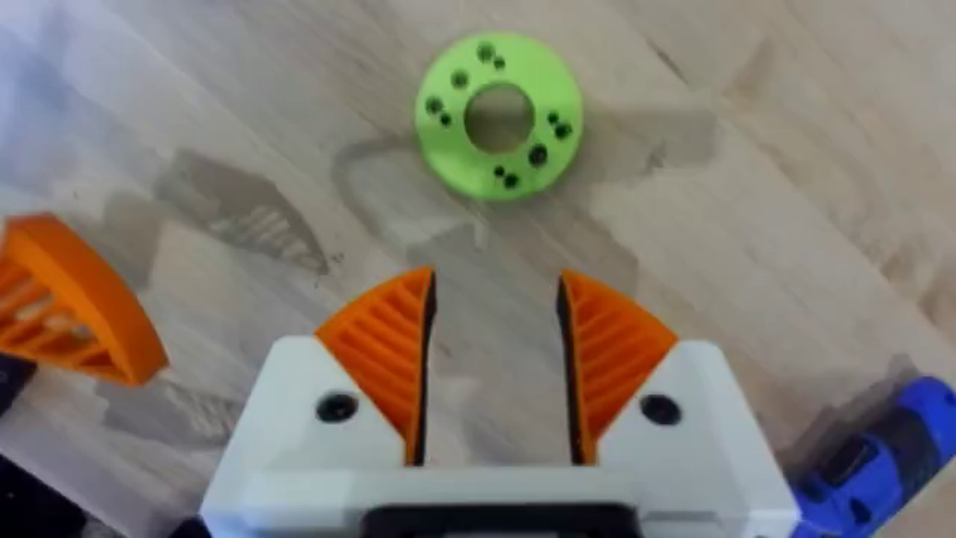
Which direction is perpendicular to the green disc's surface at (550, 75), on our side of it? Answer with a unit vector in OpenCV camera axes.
(0.00, 0.27, -0.96)
